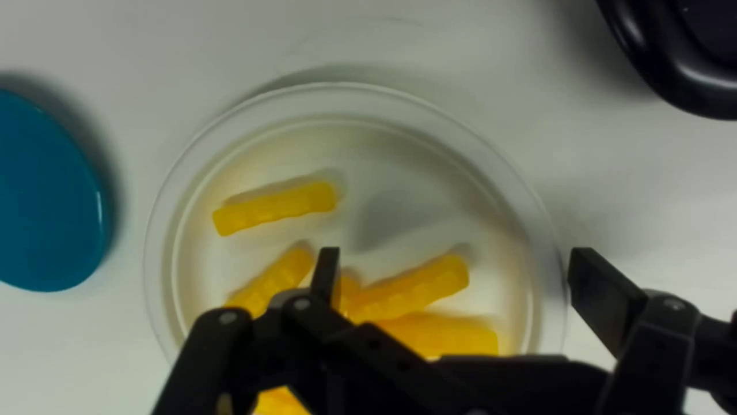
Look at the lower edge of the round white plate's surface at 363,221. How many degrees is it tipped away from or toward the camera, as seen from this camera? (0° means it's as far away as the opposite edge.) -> away from the camera by 19 deg
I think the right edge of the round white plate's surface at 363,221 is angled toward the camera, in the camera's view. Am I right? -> yes
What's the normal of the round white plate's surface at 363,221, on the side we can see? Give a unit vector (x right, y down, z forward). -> (-0.15, 0.29, -0.95)
